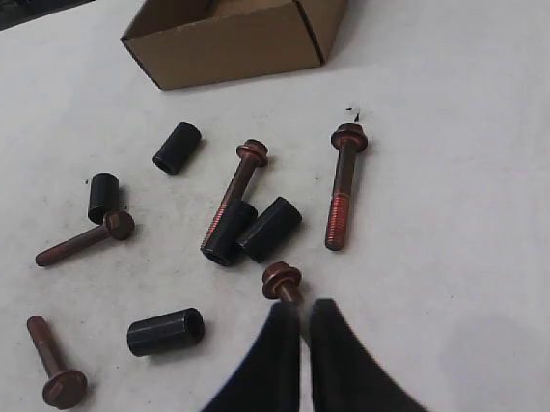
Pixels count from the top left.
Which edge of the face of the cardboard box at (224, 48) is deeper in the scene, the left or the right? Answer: left
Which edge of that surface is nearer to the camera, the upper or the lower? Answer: upper
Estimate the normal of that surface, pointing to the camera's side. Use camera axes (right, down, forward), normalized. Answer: [-0.24, 0.83, -0.50]
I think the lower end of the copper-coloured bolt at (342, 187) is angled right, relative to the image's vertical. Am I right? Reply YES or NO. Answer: NO
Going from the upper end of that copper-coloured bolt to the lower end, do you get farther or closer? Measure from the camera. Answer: closer
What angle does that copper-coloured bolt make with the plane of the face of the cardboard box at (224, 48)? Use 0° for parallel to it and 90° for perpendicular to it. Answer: 87 degrees
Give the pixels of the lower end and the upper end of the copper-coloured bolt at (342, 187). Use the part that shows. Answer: (333, 250) and (351, 122)
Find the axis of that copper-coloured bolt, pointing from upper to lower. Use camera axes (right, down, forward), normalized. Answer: [-0.19, 0.82, -0.54]
